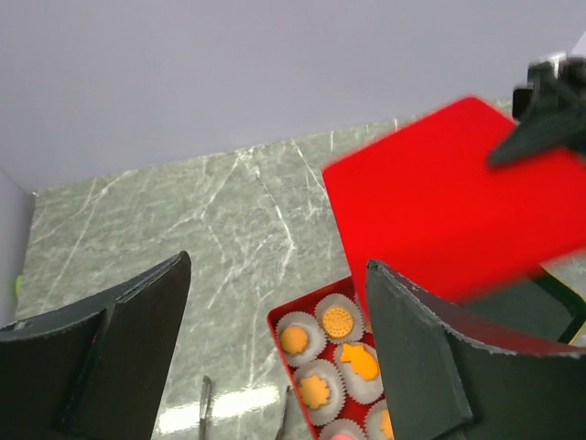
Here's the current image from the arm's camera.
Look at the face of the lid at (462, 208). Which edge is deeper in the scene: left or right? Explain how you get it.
Normal (right, down, forward): (-0.41, -0.69, -0.59)
Result: The left edge
